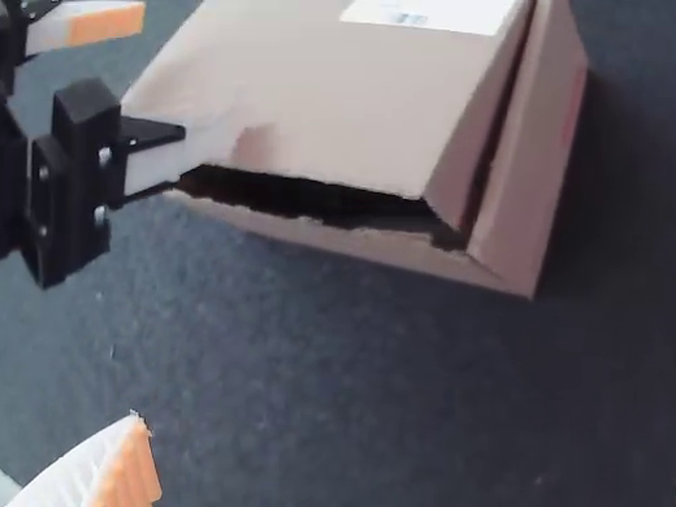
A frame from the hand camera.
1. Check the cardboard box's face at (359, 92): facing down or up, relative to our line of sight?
up
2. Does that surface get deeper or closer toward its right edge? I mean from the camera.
closer
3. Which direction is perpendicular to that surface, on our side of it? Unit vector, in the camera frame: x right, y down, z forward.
x=-0.41, y=-0.43, z=-0.80
